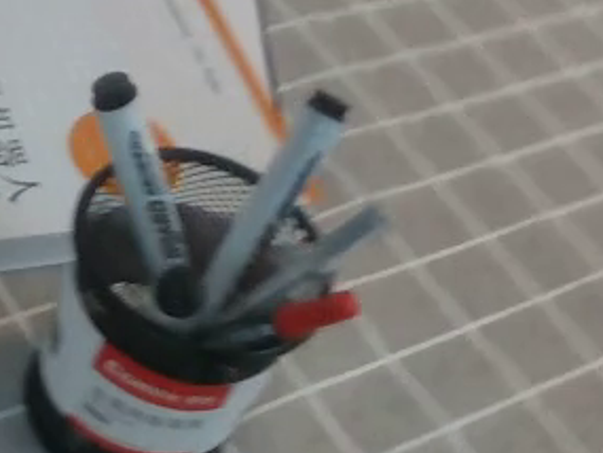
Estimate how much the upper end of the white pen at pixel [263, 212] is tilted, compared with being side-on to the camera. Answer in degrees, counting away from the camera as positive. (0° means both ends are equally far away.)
-9
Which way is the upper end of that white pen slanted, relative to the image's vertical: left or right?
right
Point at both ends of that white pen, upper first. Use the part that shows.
[337, 98] and [193, 319]
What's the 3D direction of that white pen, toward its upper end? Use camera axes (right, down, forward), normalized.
[0.54, -0.83, -0.14]
